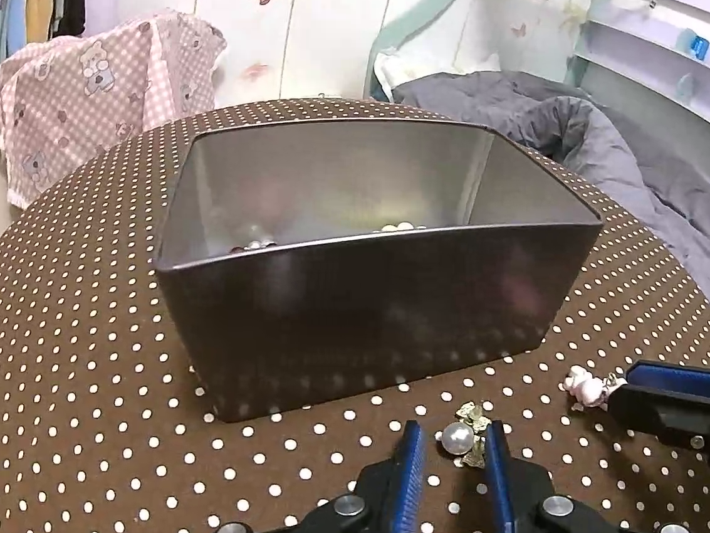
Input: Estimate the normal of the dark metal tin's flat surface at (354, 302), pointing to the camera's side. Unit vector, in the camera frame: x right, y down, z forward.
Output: (0.26, 0.62, -0.74)
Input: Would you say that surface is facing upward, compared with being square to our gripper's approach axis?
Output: nope
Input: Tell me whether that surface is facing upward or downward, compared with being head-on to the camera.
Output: downward
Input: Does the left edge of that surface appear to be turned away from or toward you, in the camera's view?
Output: toward me
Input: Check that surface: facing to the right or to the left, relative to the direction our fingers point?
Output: to the right
